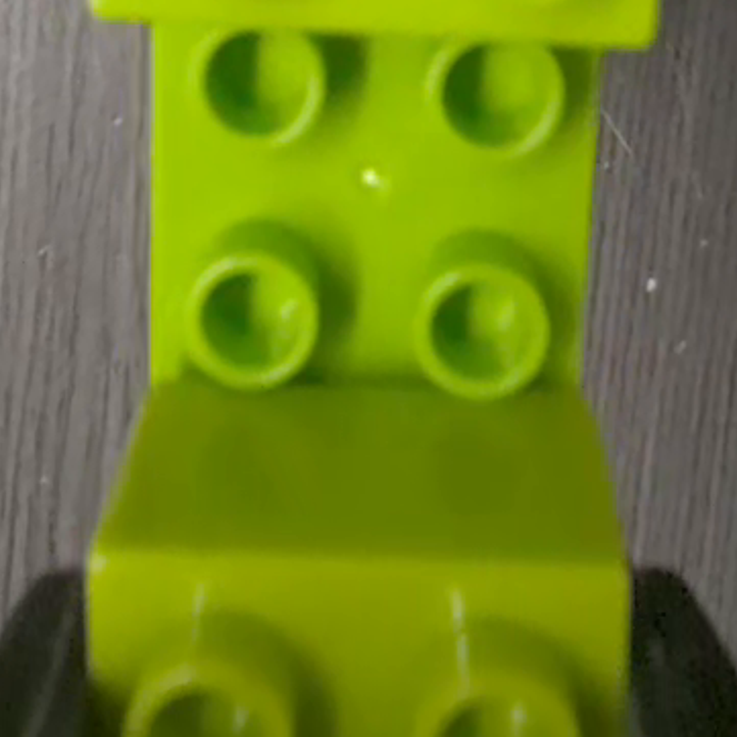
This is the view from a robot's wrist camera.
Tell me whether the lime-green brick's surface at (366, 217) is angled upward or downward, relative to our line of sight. down
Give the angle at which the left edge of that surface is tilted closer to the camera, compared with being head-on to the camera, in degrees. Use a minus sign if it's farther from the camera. 0
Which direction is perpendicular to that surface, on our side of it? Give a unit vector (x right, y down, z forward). x=0.00, y=0.47, z=-0.88
